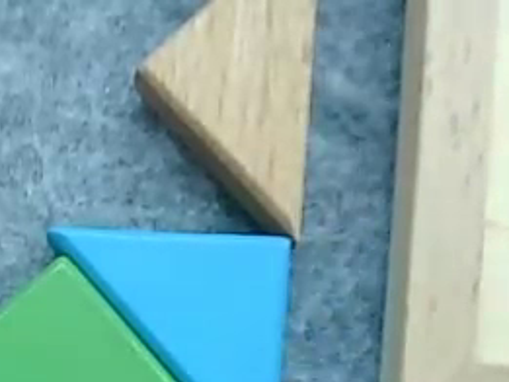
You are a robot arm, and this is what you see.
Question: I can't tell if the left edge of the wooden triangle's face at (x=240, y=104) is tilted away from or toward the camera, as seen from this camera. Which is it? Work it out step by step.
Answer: Normal (right, down, forward): x=0.15, y=-0.29, z=-0.94
Result: toward

